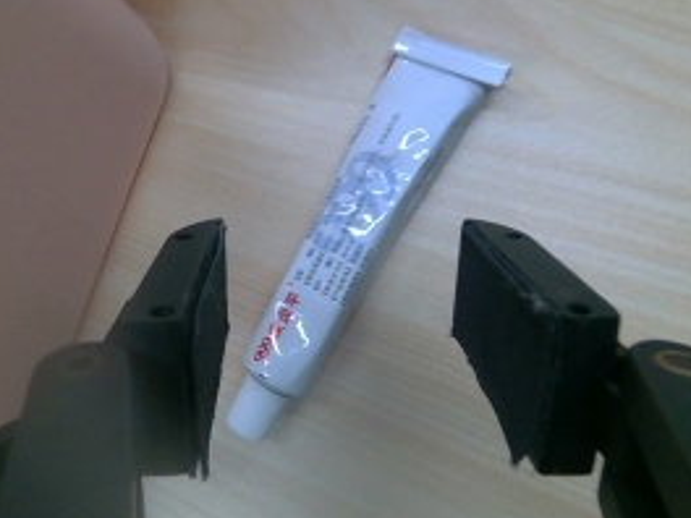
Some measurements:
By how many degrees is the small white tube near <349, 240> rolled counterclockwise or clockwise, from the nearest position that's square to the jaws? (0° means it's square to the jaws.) 31° CW.
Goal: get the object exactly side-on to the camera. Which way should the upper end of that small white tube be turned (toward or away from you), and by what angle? Turn it 4° toward me.
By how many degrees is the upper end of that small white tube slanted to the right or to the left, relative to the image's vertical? 30° right.
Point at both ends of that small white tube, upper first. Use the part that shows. <462, 41> and <239, 434>
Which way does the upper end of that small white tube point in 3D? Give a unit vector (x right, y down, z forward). [0.49, -0.87, 0.03]
